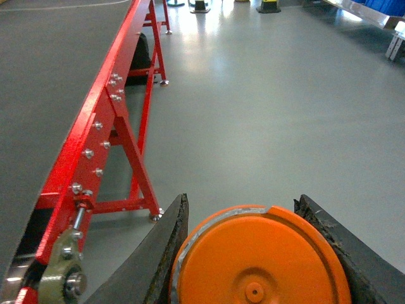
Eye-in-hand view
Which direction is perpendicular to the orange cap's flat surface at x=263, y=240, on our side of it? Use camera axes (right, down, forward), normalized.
(-0.06, -0.36, -0.93)
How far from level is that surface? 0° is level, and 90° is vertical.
26°
